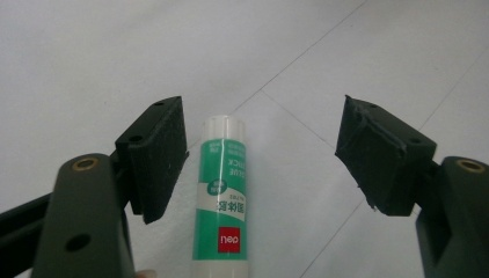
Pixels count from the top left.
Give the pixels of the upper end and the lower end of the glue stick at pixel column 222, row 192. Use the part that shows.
column 223, row 116 and column 221, row 277

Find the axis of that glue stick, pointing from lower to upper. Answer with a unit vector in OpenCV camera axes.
[-0.03, -0.90, 0.44]

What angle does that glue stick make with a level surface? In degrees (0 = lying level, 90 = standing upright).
0°.

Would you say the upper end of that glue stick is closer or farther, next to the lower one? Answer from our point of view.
Farther.

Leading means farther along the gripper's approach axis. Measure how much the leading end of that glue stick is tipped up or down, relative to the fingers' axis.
Up by 46°.

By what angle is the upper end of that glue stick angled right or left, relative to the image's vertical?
Right by 1°.

